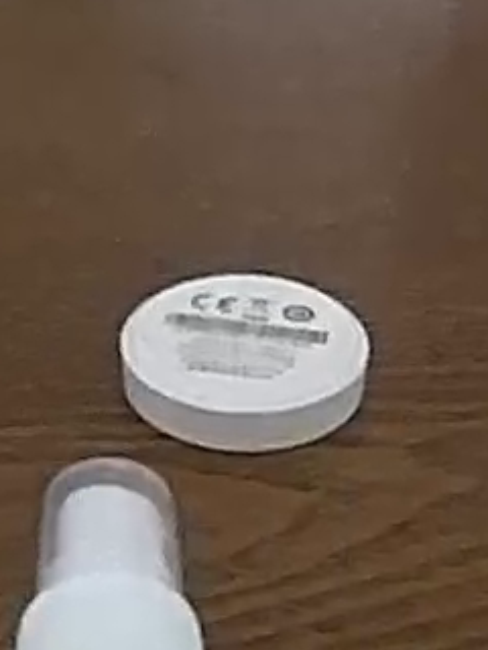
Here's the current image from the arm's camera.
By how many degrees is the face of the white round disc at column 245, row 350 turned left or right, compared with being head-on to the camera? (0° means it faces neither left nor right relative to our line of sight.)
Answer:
Right by 2°.
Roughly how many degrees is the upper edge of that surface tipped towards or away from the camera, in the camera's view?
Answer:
Away by 53°.
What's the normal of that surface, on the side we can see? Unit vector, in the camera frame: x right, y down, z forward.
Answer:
x=0.02, y=-0.80, z=-0.59
